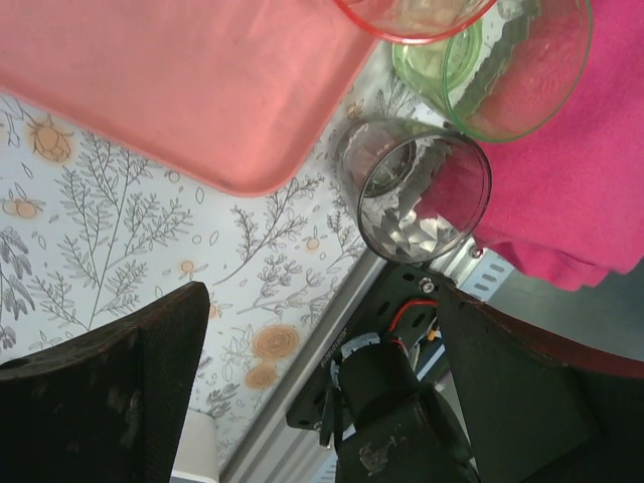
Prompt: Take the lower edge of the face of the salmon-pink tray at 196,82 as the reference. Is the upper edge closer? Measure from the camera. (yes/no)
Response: yes

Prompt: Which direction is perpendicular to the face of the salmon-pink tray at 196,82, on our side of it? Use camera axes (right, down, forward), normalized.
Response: [0.25, 0.49, -0.83]

